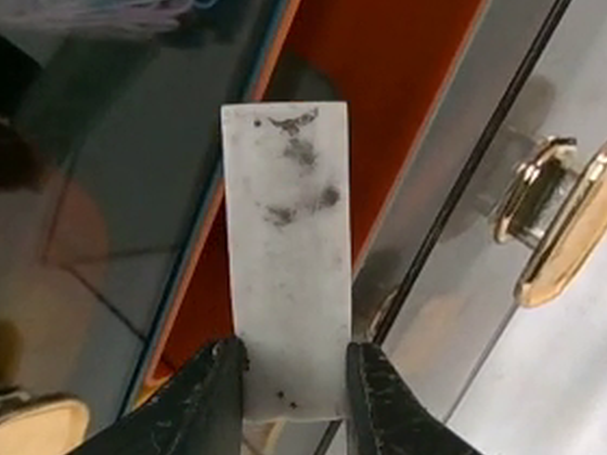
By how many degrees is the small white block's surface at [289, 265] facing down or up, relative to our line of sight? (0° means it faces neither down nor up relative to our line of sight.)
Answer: 16° down
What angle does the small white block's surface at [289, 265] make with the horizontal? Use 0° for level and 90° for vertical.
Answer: 37°
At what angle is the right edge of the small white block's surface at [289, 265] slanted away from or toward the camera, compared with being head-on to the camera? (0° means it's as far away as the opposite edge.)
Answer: 3° toward the camera
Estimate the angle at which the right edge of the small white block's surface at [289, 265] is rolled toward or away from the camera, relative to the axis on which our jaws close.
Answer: 0°
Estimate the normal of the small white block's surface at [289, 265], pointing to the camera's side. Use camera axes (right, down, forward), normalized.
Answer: (-0.03, 0.23, -0.97)
